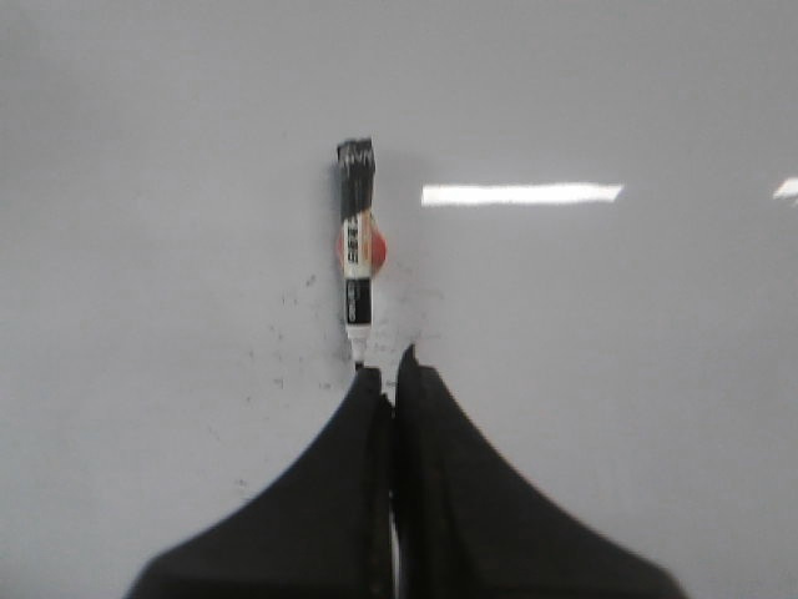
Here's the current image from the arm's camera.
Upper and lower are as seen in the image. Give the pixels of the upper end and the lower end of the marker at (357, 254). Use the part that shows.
(355, 139) and (358, 368)
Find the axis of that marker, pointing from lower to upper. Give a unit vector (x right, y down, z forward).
x=-0.01, y=-0.99, z=-0.13
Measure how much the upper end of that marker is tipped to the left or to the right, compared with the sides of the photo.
1 degree left
